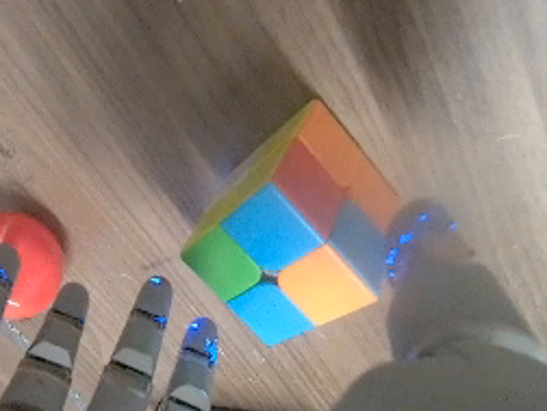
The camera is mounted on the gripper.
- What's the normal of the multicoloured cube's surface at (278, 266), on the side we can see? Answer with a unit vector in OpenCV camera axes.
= x=-0.28, y=0.53, z=-0.80
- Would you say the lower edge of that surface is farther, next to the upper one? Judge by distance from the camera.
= yes
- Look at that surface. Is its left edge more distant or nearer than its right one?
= more distant
